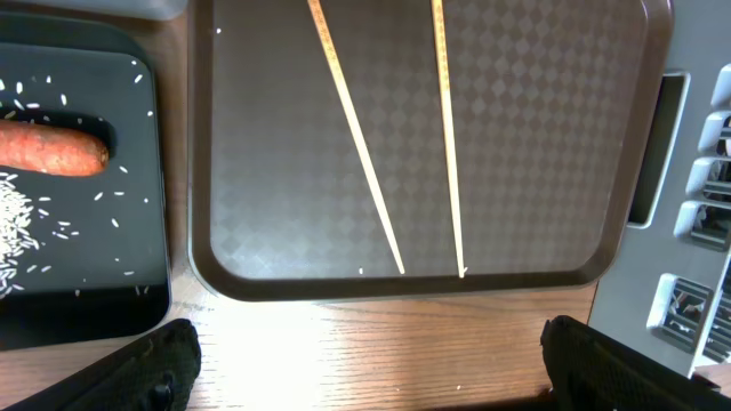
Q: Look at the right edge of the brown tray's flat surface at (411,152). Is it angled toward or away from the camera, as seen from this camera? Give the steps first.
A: Normal (right, down, forward): [0.28, 0.22, -0.93]
Result: away
